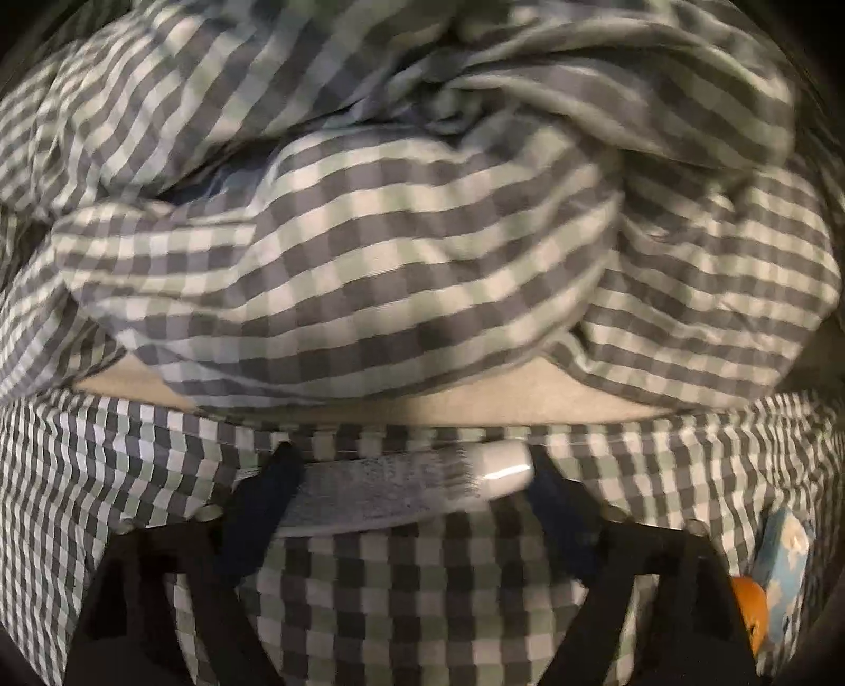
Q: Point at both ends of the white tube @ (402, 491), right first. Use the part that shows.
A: (531, 461) and (270, 508)
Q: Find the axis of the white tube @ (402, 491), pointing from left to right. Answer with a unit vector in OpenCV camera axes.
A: [0.98, -0.21, 0.04]
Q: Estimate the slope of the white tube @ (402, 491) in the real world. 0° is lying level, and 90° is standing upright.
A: 7 degrees.
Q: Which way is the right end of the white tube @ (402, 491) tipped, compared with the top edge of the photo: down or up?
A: Up.
